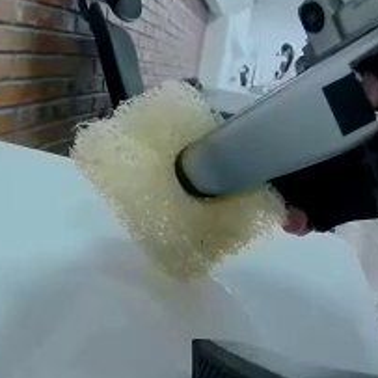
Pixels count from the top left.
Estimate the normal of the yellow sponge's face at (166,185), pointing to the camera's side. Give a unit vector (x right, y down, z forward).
(0.36, -0.04, -0.93)

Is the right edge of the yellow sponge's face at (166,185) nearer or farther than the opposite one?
Farther.

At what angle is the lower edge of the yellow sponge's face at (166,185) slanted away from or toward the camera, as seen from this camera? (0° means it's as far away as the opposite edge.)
Toward by 3 degrees.

